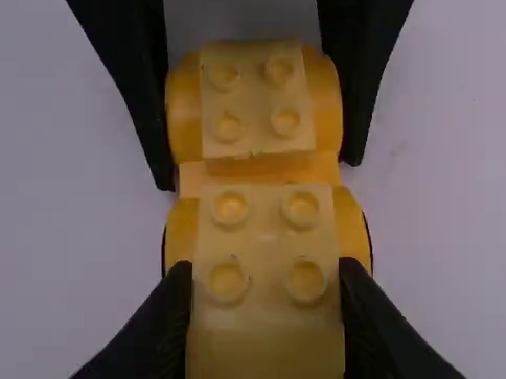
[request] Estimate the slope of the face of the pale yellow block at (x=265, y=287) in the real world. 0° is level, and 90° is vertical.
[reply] 9°
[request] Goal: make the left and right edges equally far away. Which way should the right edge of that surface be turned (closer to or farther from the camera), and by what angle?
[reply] turn it 1° farther from the camera
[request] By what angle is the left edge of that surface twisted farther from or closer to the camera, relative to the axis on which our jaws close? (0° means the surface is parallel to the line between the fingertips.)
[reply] 1° closer to the camera
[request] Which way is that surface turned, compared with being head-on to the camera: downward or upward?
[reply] upward
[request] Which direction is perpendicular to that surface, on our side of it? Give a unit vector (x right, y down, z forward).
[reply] [-0.04, -0.40, -0.91]
